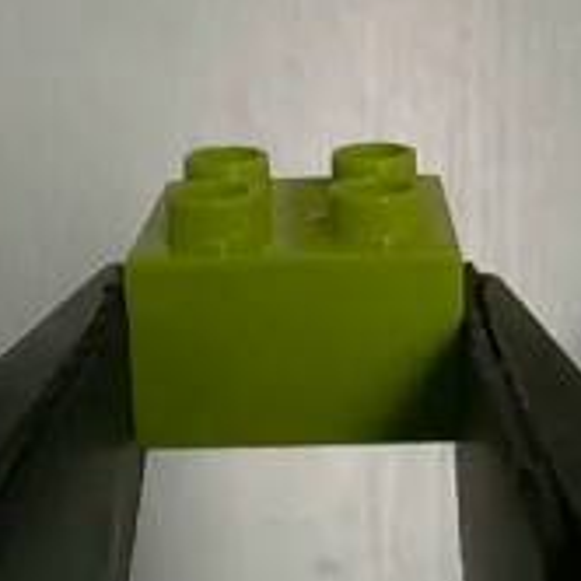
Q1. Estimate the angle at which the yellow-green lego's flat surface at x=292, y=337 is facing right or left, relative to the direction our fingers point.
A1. 0°

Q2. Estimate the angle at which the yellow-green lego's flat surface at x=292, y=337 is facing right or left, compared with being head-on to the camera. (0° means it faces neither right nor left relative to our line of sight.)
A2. Left by 3°

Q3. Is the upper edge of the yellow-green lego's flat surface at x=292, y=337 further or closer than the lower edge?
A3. Closer

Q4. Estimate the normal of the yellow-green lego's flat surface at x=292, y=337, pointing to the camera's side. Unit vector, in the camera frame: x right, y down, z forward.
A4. x=-0.05, y=0.30, z=-0.95

